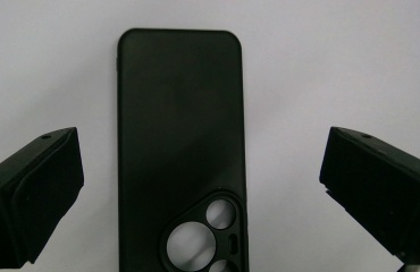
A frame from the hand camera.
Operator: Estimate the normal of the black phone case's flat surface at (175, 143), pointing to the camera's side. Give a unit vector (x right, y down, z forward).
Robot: x=0.22, y=-0.07, z=-0.97
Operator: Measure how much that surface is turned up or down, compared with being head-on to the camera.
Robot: 2 degrees up
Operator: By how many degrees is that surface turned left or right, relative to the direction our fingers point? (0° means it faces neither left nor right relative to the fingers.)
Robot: 8 degrees right
